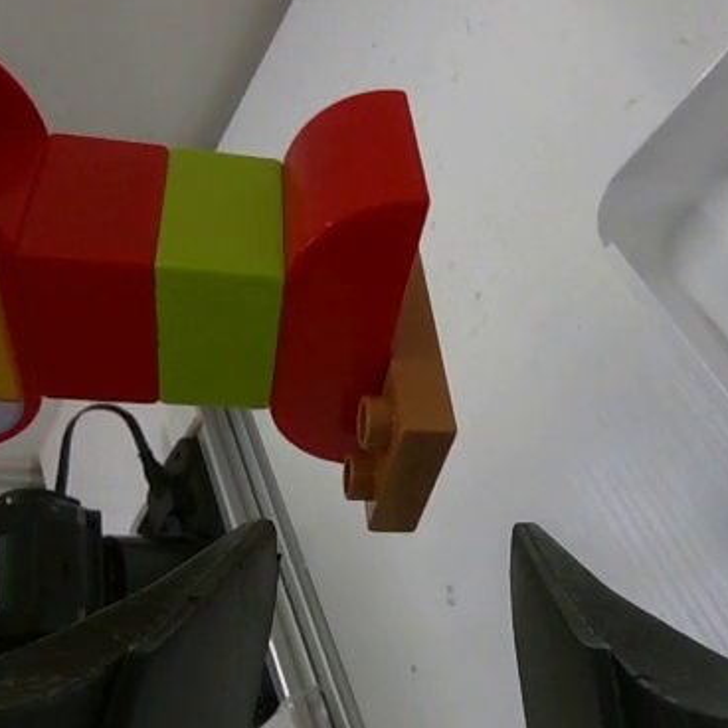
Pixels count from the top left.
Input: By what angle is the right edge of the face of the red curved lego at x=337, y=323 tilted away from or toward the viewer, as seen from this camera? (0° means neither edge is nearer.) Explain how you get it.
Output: Normal (right, down, forward): [0.08, 0.68, -0.72]
Result: Away by 4°.
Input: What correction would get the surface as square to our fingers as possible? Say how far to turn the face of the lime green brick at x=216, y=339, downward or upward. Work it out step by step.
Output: Normal (right, down, forward): [0.09, 0.68, -0.72]
Fingers: [0.06, -0.70, 0.71]
Result: Turn it down by 1°.
